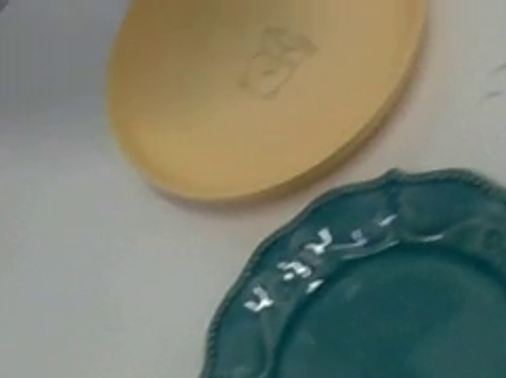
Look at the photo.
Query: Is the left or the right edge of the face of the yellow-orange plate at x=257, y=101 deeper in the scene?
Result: Left.
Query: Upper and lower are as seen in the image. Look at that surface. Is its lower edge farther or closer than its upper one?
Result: Closer.
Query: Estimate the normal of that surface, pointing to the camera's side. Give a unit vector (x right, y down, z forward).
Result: x=-0.44, y=-0.54, z=-0.72
